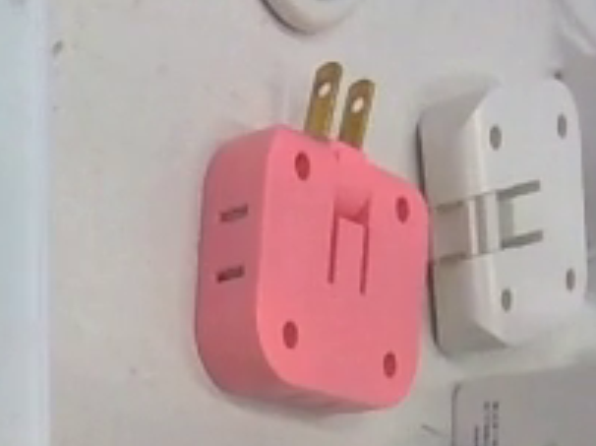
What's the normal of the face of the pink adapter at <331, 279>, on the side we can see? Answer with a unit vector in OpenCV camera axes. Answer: x=0.82, y=-0.18, z=-0.54
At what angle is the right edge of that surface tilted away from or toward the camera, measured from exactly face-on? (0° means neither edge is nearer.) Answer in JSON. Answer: {"direction": "away", "degrees": 58}
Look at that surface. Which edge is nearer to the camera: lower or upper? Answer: lower
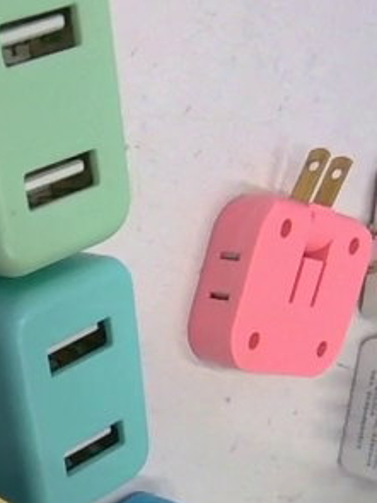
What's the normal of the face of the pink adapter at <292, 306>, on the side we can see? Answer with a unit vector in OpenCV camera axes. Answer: x=0.79, y=0.11, z=-0.61
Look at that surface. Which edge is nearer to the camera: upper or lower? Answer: upper
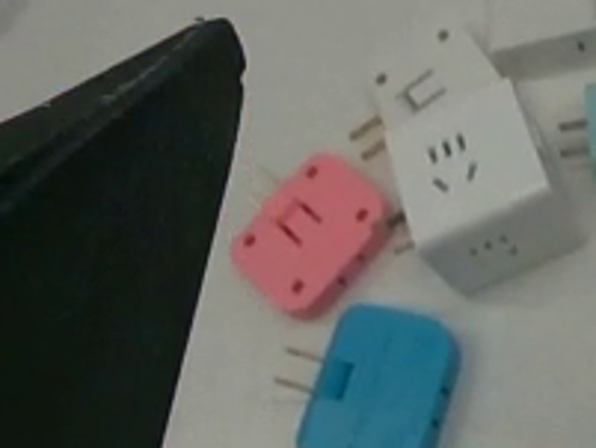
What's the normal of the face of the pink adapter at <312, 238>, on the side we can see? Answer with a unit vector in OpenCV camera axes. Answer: x=-0.44, y=-0.37, z=-0.82
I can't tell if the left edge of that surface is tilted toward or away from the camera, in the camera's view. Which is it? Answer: away
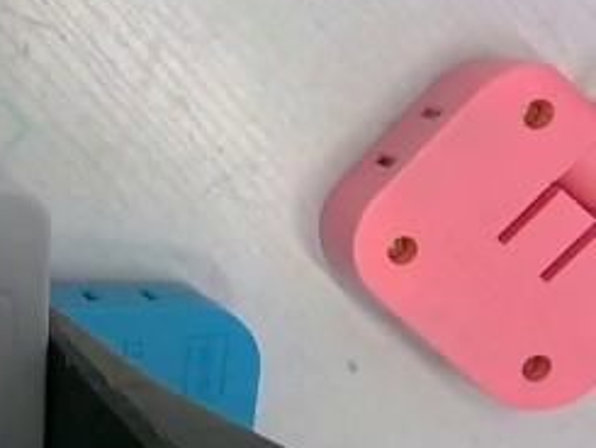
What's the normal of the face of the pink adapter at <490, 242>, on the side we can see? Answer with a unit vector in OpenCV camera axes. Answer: x=0.38, y=0.24, z=-0.89
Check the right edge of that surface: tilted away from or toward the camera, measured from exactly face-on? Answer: away
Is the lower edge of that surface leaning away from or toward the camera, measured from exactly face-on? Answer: away
